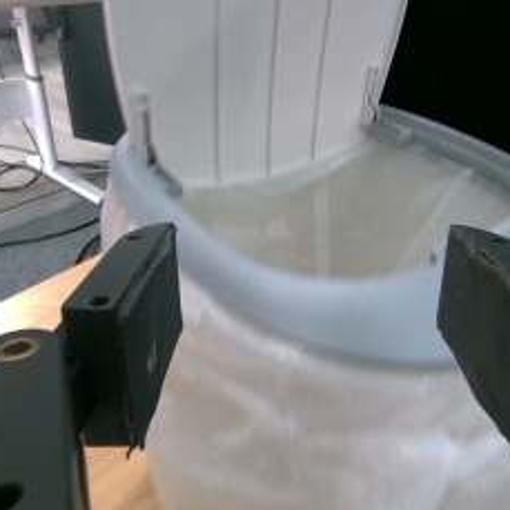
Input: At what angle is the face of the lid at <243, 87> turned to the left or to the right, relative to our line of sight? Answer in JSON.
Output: {"direction": "right", "degrees": 35}
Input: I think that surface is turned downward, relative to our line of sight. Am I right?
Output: yep
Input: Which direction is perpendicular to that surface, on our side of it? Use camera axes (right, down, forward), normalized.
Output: x=0.57, y=0.49, z=-0.66
